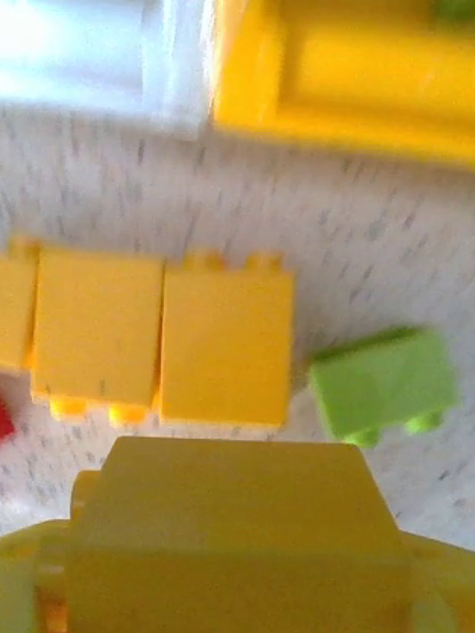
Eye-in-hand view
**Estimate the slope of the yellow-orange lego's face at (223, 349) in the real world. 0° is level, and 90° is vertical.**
1°

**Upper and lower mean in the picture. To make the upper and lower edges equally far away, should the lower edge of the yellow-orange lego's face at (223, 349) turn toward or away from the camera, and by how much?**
turn it toward the camera by 4°

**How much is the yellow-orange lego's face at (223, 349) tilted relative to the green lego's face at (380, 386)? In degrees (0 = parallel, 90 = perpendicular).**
1°

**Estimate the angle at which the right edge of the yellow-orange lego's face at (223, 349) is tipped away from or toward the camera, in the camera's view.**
toward by 4°

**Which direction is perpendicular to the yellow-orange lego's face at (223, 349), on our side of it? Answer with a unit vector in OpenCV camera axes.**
(-0.05, 0.01, -1.00)

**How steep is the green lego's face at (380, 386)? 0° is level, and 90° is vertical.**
0°

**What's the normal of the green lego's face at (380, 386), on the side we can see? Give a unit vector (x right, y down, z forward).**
(-0.07, 0.03, -1.00)

